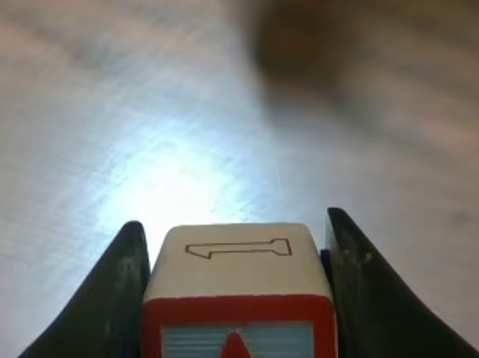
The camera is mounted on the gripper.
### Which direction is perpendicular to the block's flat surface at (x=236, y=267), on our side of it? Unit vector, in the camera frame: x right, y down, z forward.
[-0.01, -0.95, -0.32]

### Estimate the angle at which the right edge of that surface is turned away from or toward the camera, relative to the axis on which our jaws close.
Toward the camera by 1 degree.

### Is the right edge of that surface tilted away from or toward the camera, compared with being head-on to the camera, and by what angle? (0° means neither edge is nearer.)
Toward the camera by 1 degree.

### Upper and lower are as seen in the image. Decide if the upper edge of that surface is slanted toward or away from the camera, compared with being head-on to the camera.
Away from the camera.

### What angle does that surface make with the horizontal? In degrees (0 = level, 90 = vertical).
85 degrees.

